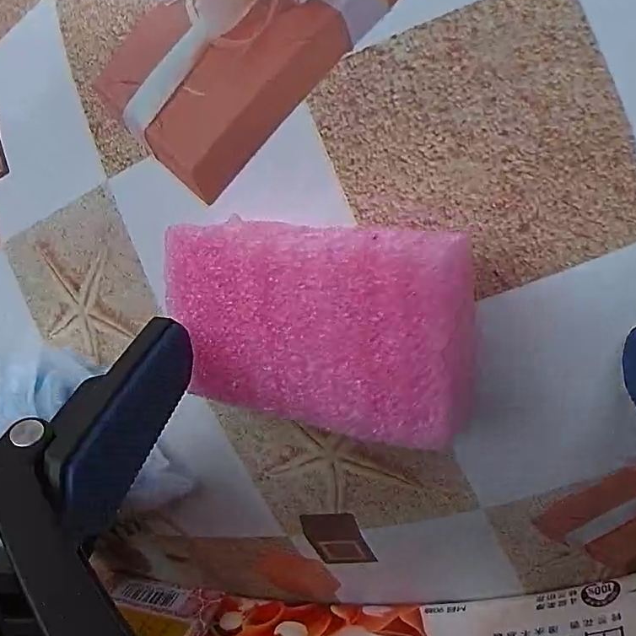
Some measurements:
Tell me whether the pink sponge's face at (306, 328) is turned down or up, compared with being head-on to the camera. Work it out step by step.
Normal (right, down, forward): [-0.44, 0.27, -0.86]
Result: down
